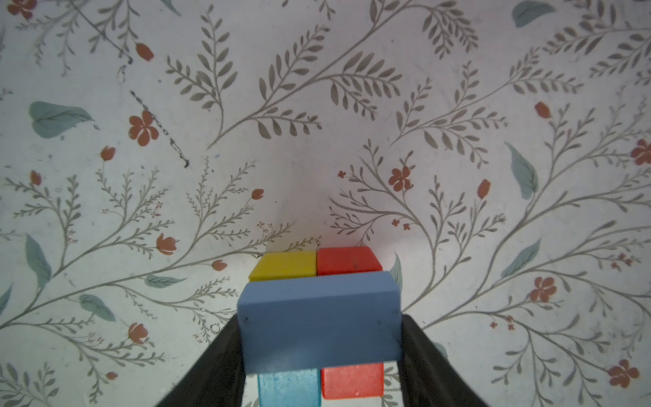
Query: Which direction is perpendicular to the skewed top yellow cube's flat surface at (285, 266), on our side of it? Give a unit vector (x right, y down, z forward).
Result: [-0.06, -0.99, -0.15]
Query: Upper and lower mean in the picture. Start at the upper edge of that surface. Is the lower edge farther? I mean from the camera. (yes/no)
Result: no
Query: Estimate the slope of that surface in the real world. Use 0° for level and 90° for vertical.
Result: 88 degrees
